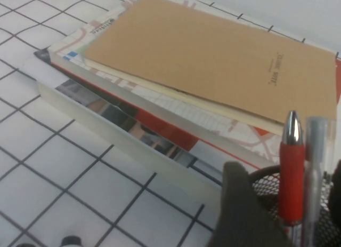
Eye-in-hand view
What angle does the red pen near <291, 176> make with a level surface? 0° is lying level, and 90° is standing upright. 57 deg
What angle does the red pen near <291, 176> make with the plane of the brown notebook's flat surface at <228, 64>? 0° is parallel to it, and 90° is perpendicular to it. 58 deg
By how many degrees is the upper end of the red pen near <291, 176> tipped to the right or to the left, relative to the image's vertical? to the right by 1 deg
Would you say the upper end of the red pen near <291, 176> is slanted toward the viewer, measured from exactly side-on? yes
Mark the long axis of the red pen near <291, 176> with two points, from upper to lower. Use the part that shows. <292, 111> and <290, 245>
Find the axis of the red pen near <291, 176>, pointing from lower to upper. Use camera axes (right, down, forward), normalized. [-0.09, -0.96, -0.28]
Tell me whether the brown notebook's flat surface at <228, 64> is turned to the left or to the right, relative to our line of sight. to the right
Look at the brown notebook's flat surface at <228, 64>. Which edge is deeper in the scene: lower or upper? the upper edge
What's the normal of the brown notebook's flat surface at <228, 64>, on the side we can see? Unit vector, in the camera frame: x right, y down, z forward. [0.13, -0.70, -0.71]
